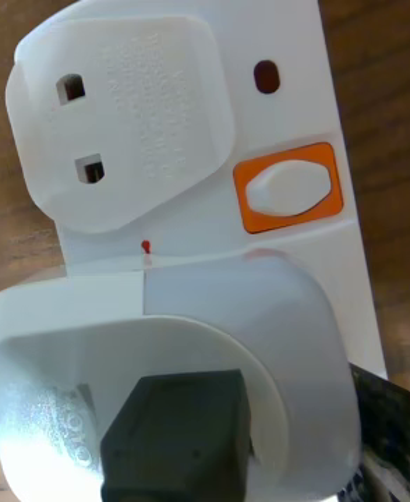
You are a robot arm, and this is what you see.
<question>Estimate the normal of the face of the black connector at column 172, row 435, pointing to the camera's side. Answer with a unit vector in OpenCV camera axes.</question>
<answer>[-0.18, -0.98, -0.13]</answer>
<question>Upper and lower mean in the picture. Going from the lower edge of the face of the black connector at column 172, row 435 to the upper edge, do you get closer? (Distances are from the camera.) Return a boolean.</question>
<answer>false</answer>
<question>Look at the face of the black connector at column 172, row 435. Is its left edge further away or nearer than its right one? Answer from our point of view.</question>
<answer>further away</answer>
